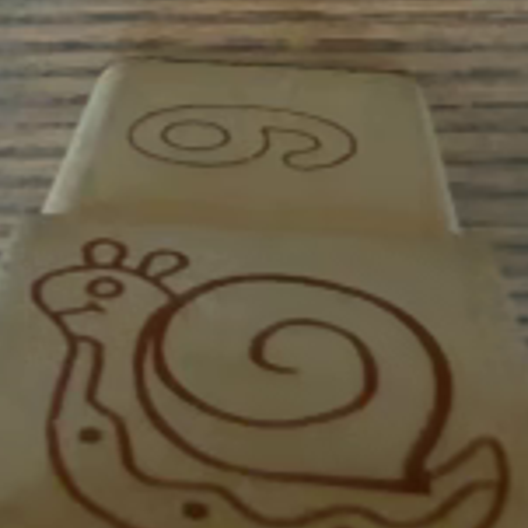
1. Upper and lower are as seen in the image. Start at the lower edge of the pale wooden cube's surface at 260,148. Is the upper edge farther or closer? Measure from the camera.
Farther
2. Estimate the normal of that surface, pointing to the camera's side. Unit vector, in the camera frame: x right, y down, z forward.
x=0.07, y=-0.84, z=-0.54
